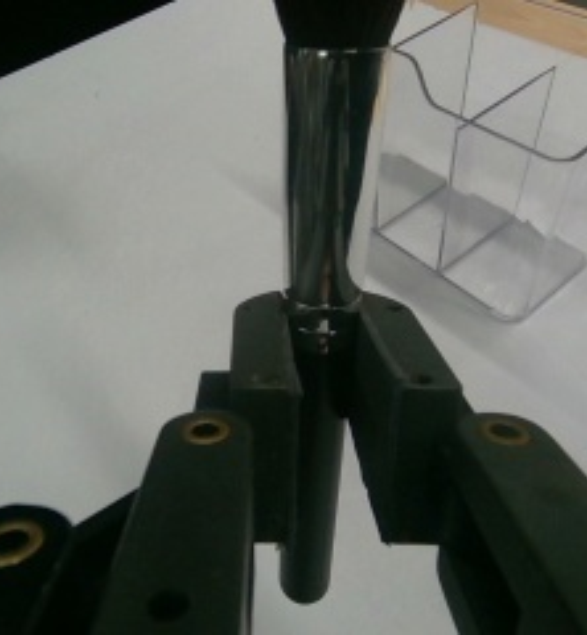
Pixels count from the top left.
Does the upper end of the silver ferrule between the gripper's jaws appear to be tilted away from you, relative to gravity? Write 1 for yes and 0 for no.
1

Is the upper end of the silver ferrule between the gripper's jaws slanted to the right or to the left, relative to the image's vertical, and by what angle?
4 degrees right

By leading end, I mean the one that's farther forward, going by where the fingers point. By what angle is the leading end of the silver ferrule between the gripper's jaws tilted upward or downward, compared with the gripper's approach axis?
74 degrees down

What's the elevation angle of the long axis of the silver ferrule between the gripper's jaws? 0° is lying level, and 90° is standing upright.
71 degrees

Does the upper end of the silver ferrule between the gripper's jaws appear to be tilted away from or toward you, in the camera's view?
toward

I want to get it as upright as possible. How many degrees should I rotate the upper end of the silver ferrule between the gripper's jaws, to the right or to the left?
turn it 7 degrees left

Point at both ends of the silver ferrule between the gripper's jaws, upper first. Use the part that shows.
(342, 47) and (323, 337)

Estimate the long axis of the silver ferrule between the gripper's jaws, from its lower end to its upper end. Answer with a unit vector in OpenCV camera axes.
[0.03, -0.83, -0.55]

